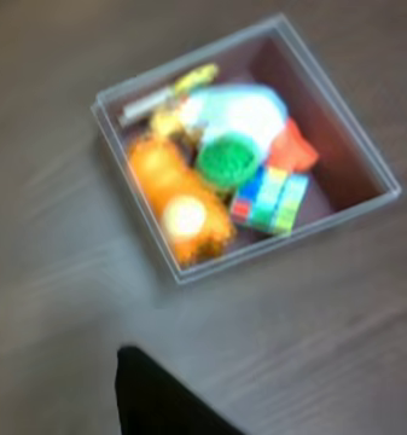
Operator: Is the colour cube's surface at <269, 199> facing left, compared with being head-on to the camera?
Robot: no
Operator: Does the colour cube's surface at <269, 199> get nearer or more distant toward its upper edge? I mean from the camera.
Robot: more distant
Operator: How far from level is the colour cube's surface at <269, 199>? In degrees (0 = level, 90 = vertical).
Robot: 2 degrees
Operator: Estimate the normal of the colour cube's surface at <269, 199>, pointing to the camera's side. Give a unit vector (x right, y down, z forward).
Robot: (0.21, -0.25, -0.94)
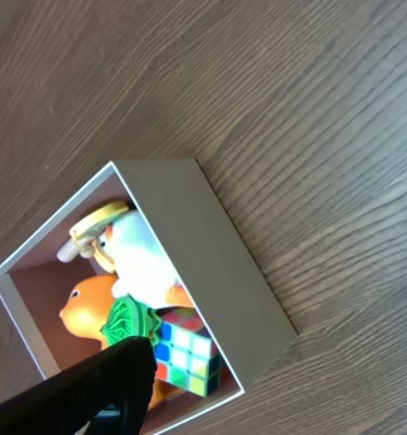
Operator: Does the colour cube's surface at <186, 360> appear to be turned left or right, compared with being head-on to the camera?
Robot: left
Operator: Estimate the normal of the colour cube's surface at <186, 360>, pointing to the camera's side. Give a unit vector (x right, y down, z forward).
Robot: (-0.65, 0.05, -0.76)
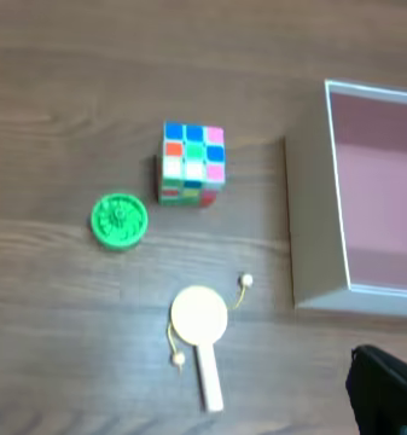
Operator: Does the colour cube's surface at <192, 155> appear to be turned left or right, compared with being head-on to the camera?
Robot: right
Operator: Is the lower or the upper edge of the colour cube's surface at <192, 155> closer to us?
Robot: the lower edge
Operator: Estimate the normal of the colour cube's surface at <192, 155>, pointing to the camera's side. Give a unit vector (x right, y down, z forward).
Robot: (0.23, -0.34, -0.91)
